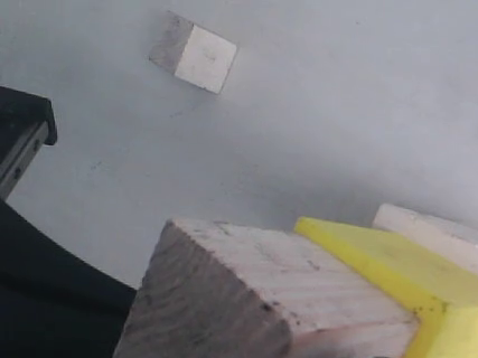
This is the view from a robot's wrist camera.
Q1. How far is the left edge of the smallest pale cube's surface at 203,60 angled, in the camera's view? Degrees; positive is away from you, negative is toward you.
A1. -30

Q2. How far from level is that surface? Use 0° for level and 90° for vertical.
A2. 89°.

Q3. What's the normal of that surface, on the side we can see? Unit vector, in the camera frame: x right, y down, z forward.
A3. [0.52, 0.42, -0.74]

